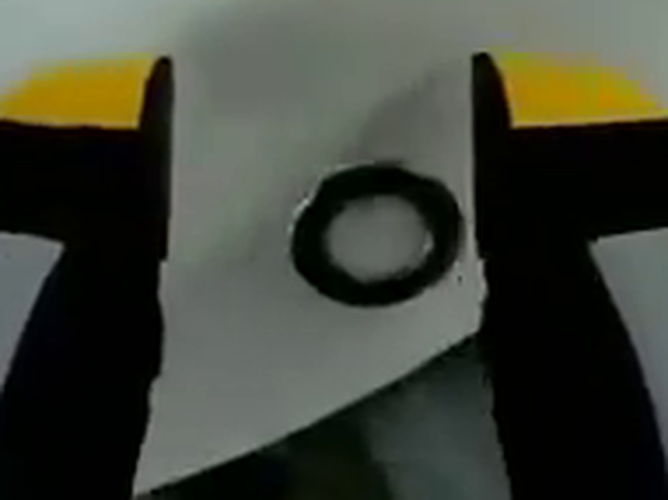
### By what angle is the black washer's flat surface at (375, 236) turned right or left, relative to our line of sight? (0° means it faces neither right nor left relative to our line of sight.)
right by 5°

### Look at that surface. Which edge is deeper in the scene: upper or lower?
lower

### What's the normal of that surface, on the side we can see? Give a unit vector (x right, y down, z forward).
x=0.03, y=0.47, z=-0.88

